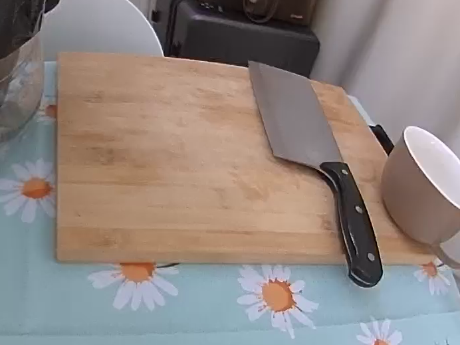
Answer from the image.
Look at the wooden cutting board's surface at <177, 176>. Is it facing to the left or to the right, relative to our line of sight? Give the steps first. Normal (right, down, forward): (0.31, -0.69, -0.66)
Result: right
